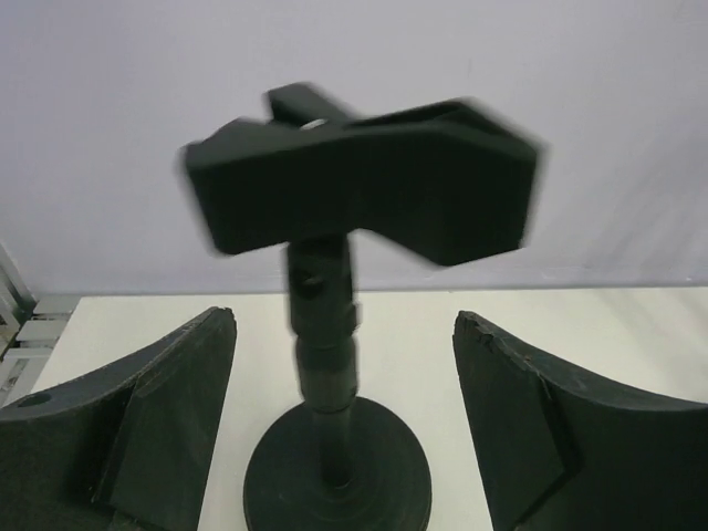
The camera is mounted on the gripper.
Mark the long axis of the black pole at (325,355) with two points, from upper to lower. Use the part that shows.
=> (315,236) and (336,487)
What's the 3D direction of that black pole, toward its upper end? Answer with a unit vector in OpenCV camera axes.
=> (-0.01, -0.76, -0.65)
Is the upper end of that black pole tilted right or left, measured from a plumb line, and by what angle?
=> left by 4 degrees
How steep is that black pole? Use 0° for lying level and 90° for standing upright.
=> 86 degrees
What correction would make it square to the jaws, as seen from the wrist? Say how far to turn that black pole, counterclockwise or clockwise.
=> turn it clockwise by 1 degree
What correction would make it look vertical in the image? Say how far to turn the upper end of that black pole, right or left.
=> turn it right by 5 degrees
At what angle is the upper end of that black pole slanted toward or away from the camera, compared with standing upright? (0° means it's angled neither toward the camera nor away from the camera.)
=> 0 degrees
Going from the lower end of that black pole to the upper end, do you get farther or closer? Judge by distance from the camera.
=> closer
